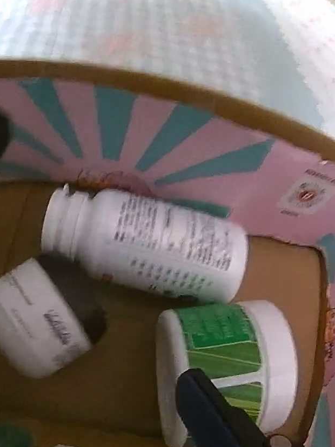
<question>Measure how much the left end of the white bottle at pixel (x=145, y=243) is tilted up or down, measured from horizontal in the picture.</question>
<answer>Up by 12 degrees</answer>
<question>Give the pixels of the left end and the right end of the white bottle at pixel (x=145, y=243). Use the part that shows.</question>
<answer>(x=43, y=223) and (x=245, y=267)</answer>
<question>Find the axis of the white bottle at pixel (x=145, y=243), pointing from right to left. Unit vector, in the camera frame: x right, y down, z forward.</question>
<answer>[-0.98, -0.20, -0.04]</answer>
